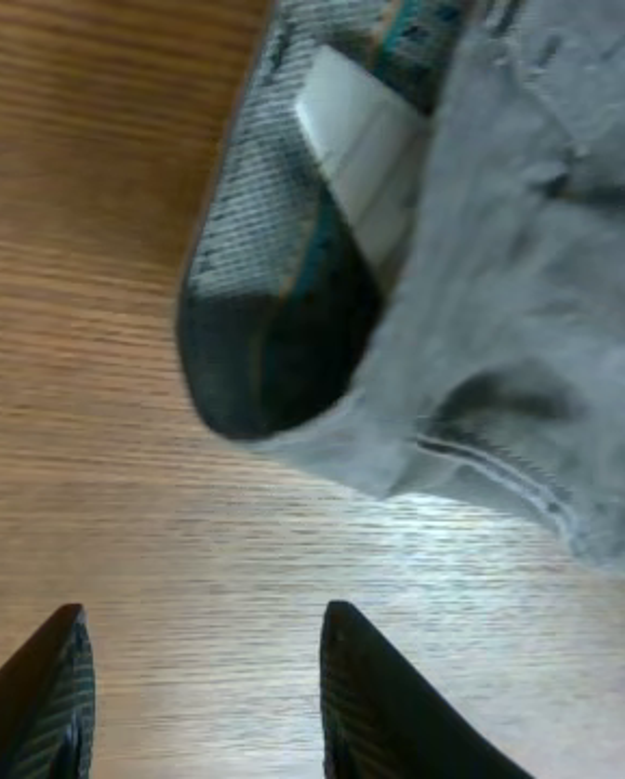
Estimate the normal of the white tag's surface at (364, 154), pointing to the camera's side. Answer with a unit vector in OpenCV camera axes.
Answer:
(0.27, 0.44, -0.85)
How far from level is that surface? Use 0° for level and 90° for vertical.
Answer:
3 degrees
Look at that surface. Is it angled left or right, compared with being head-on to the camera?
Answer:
Right
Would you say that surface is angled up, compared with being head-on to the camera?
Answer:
No
